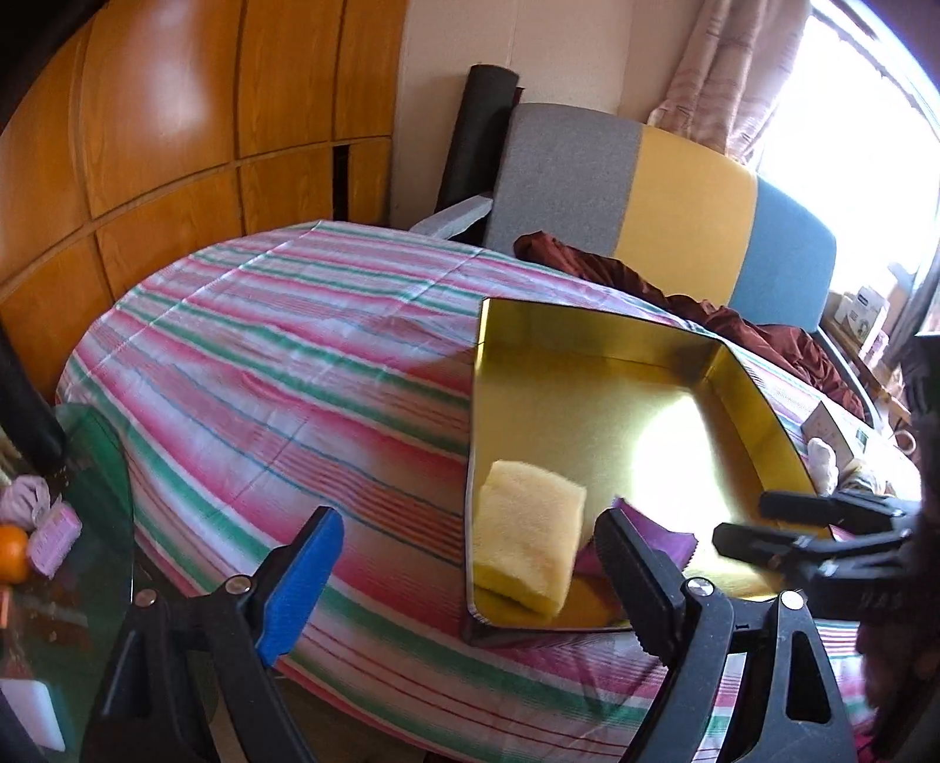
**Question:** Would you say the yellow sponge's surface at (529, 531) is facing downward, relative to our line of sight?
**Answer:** No

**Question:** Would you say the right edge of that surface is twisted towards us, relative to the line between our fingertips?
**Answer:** No

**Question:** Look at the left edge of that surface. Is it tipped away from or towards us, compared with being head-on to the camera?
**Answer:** Towards

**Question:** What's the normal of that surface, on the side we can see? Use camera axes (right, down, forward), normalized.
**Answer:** x=0.16, y=-0.73, z=-0.67

